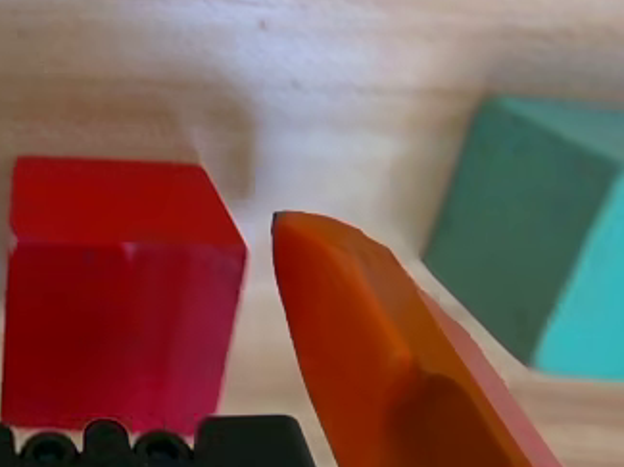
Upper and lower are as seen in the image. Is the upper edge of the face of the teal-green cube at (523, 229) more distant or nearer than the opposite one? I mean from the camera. more distant
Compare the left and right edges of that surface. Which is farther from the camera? left
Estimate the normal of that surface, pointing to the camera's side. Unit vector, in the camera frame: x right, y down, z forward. (-0.91, -0.11, -0.40)
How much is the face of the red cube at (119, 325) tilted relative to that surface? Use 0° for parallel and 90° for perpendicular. 89°
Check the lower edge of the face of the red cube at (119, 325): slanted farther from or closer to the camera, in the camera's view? farther
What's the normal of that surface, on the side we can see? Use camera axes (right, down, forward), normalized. (0.31, 0.42, -0.85)
